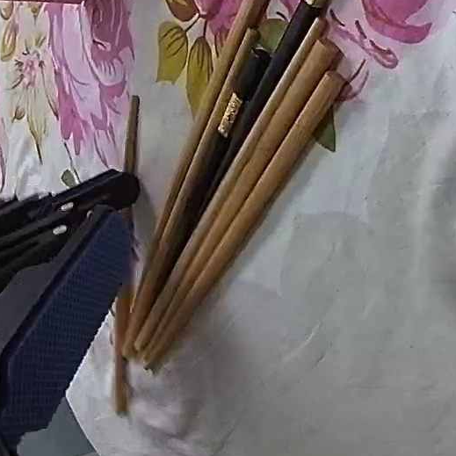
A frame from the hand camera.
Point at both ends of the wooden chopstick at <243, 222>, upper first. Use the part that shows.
<339, 74> and <148, 368>

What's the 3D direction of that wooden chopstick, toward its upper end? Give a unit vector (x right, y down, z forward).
x=0.38, y=-0.61, z=-0.70

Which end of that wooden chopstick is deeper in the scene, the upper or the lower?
lower

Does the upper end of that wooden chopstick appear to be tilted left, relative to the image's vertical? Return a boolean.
false

